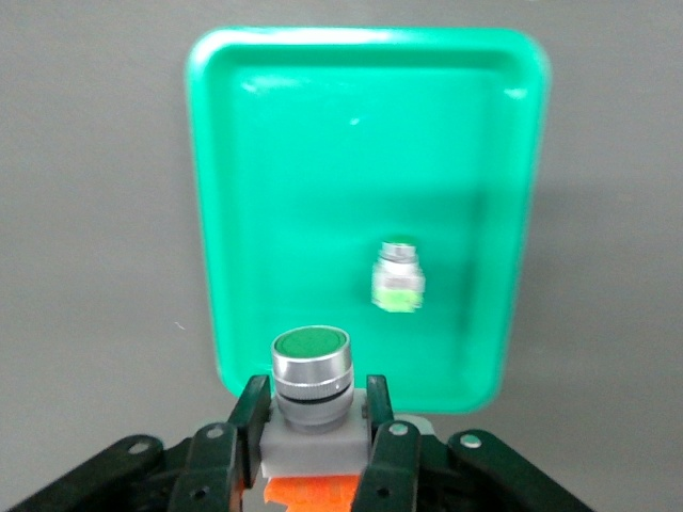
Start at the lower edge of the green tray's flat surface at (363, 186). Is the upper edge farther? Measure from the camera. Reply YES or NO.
NO
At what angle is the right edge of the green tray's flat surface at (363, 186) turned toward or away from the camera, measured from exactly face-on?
0 deg
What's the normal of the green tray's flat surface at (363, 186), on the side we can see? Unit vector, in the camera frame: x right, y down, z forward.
(-0.05, 0.33, -0.94)
